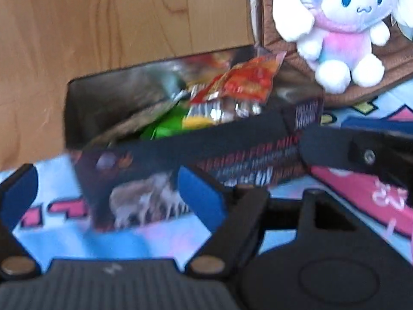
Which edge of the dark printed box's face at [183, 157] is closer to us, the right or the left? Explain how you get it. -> Normal (right, down, forward): (0.35, 0.57, -0.74)
Result: the left edge
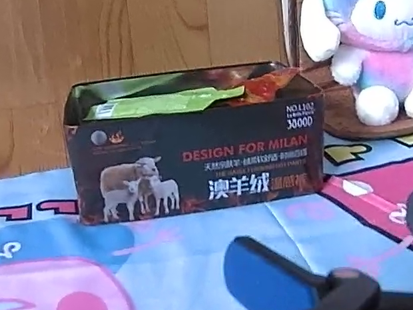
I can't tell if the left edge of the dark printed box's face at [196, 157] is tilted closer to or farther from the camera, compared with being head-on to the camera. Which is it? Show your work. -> Normal (right, down, forward): (0.21, 0.38, -0.90)
Result: closer to the camera
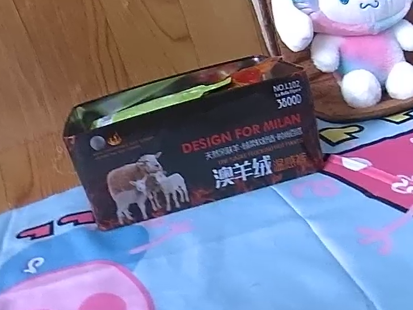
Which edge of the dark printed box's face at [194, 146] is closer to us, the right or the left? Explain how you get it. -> Normal (right, down, forward): (0.22, 0.30, -0.93)
Result: the left edge
